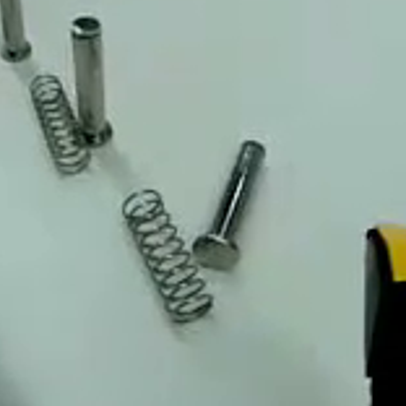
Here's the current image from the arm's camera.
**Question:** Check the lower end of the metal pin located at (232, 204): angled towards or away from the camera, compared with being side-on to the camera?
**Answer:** Towards the camera

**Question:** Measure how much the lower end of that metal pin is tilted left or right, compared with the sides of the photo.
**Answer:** 20 degrees left

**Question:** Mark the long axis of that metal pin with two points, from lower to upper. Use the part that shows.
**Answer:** (209, 267) and (255, 141)

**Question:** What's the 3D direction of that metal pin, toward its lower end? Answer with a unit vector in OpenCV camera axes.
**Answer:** [-0.29, 0.70, -0.65]

